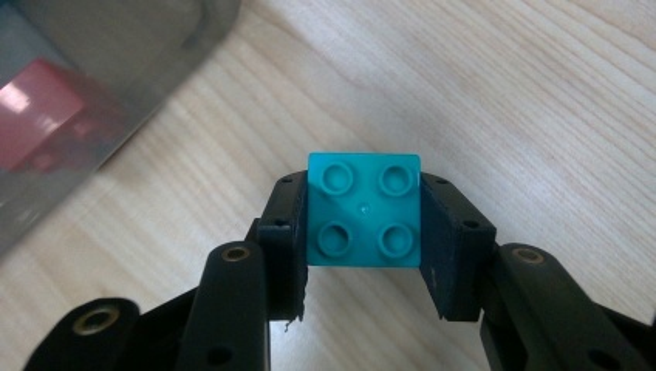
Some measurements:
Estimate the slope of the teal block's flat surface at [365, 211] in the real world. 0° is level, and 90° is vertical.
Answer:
2°
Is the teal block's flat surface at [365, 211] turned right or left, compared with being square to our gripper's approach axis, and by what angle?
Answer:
left by 3°
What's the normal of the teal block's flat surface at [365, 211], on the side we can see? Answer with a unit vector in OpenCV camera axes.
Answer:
[-0.04, -0.07, -1.00]
